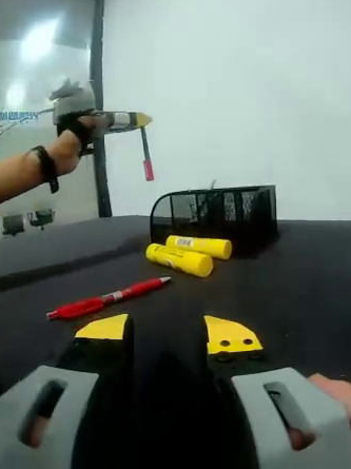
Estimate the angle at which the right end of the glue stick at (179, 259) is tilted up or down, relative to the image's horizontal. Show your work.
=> Ends: right (212, 268); left (146, 250)
Result: 15 degrees down
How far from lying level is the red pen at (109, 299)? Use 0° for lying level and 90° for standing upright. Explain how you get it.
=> Ends: right (170, 277); left (47, 317)
Axis, left to right (right, down, forward): x=0.78, y=-0.21, z=0.59
Up: x=-0.09, y=-0.97, z=-0.22
Result: 0 degrees
